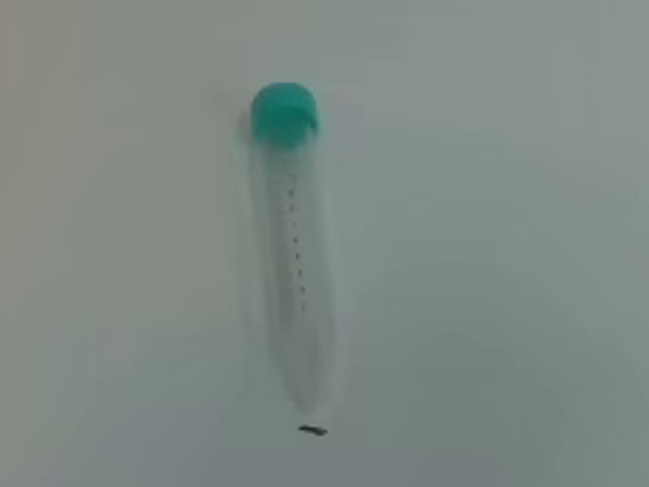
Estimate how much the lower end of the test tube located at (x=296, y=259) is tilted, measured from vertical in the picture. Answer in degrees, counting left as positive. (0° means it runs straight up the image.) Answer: -6
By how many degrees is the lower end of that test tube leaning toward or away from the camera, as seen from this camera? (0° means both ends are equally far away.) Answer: 42 deg toward the camera
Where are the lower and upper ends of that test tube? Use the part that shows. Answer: (x=316, y=435) and (x=277, y=83)
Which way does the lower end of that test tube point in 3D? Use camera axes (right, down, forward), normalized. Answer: x=0.09, y=0.74, z=-0.67
